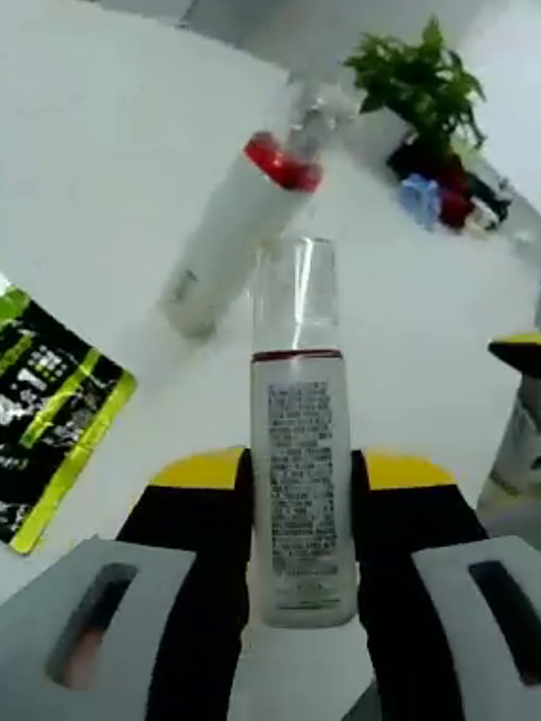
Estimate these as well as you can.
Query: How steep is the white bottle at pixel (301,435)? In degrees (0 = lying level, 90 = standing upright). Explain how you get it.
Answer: Ends: upper (292,238); lower (308,627)
Axis, lower to upper (right, down, forward): [-0.02, -0.98, 0.21]
Up: [0.51, -0.54, -0.67]
Result: 22 degrees.
